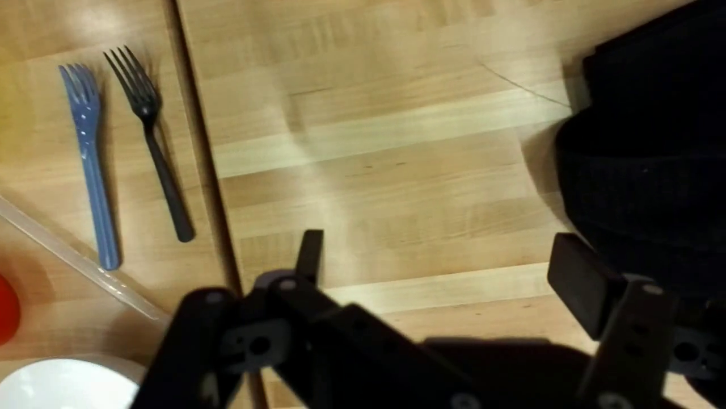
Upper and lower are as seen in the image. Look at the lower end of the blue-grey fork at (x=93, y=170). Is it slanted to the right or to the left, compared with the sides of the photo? To the right
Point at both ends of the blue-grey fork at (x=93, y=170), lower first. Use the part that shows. (x=110, y=270) and (x=75, y=63)
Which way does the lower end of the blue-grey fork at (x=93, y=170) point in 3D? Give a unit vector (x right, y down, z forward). x=0.04, y=0.98, z=0.19
